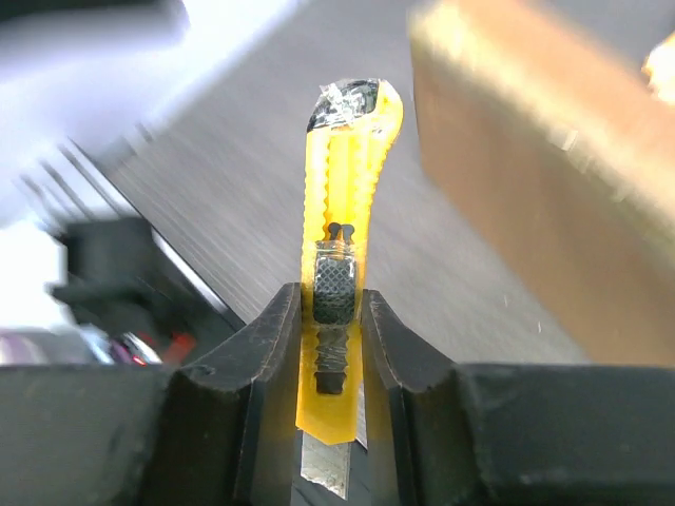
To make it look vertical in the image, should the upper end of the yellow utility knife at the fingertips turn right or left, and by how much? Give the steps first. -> Ends: upper (349, 76); lower (322, 443)
Result: turn it 4 degrees left
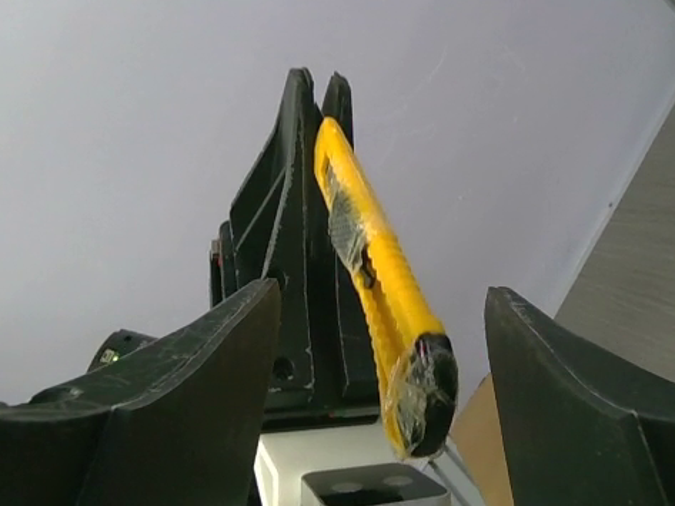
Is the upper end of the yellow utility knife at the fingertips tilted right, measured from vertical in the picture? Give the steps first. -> Ends: upper (318, 119); lower (446, 451)
Result: no
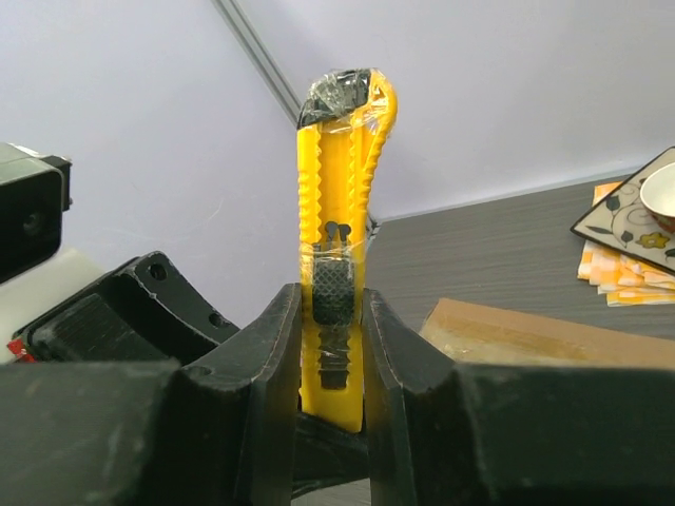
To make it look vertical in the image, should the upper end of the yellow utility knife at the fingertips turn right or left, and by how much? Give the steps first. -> Ends: upper (339, 67); lower (331, 430)
Result: turn it 1 degree left
